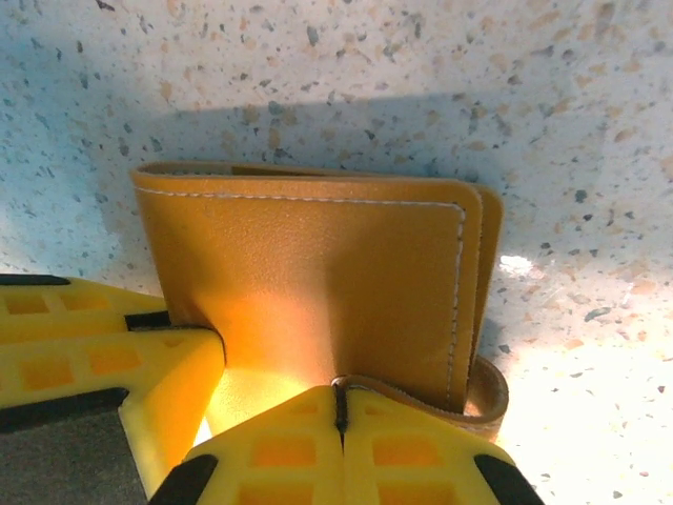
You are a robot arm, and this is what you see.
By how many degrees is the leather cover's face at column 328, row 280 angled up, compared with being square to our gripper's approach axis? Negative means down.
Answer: -4
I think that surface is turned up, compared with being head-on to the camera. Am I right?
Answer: No.
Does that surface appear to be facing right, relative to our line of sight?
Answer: No.
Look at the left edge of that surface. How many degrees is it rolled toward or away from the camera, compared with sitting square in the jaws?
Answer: 17 degrees away.
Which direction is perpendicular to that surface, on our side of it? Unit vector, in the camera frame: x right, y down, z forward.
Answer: (-0.30, 0.47, -0.83)
